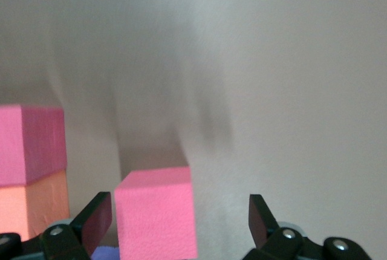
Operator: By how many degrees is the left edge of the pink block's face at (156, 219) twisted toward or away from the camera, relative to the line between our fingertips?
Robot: 2 degrees toward
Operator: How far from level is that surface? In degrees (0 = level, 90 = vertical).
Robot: 1 degree
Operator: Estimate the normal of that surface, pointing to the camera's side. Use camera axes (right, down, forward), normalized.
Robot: x=0.03, y=0.07, z=-1.00
